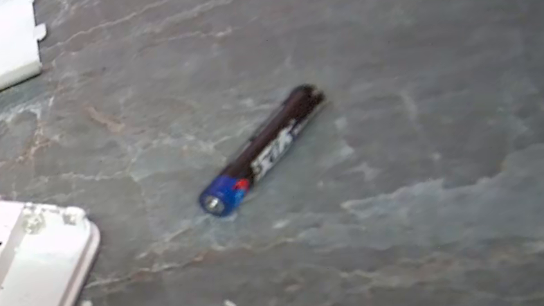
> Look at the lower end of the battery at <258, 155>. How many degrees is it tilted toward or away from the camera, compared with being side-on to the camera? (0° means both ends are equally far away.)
toward by 39 degrees
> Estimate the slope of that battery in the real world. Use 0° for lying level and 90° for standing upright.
1 degree
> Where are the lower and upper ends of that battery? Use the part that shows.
<208, 212> and <316, 87>
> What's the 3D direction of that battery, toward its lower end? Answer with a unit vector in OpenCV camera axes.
x=-0.47, y=0.62, z=-0.63
